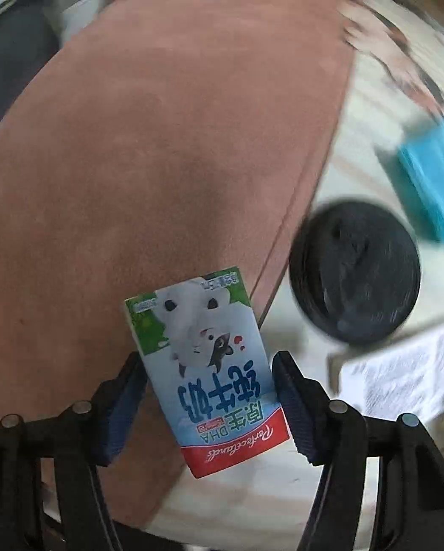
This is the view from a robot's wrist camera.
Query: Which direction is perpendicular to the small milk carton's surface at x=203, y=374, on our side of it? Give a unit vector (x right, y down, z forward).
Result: x=0.18, y=-0.09, z=-0.98
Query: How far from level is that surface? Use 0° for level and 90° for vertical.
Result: 7 degrees
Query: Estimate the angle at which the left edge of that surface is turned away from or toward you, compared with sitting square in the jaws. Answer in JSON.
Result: {"direction": "toward", "degrees": 7}
